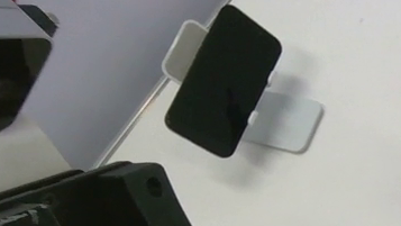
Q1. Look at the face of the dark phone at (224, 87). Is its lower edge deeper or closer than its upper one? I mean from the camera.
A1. closer

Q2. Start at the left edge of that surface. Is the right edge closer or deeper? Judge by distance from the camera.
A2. deeper

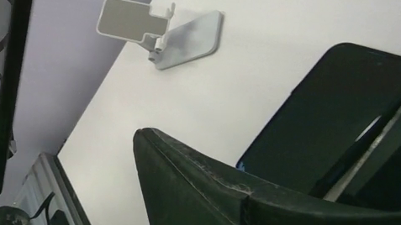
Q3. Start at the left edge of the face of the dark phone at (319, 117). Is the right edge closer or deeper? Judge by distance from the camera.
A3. closer

